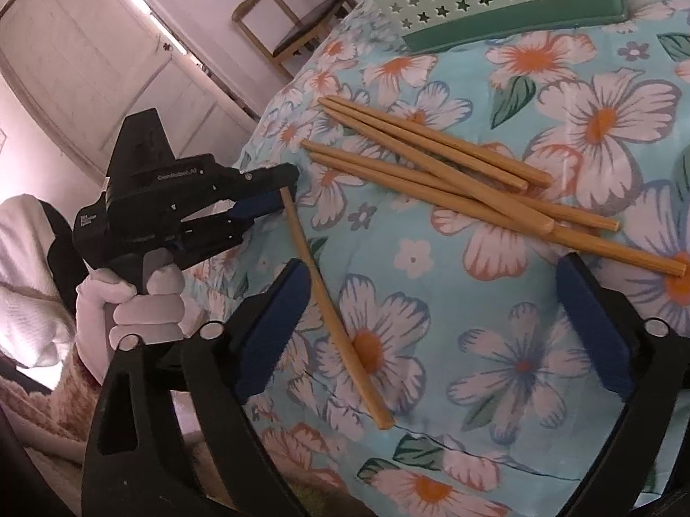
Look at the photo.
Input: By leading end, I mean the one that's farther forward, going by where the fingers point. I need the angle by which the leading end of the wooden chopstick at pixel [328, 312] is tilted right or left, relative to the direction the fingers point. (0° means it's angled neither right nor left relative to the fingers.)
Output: 33 deg left.
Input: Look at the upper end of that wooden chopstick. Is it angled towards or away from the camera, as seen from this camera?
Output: Away.
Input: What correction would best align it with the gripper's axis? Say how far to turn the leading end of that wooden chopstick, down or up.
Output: Turn it 18 deg down.
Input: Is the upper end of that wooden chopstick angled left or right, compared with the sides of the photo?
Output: Left.
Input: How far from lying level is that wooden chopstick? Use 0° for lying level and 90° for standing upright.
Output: 2 deg.
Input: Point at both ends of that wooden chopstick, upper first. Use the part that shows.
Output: [283, 187] and [388, 428]
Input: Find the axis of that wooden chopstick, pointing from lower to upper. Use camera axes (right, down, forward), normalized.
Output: (-0.32, -0.64, 0.70)
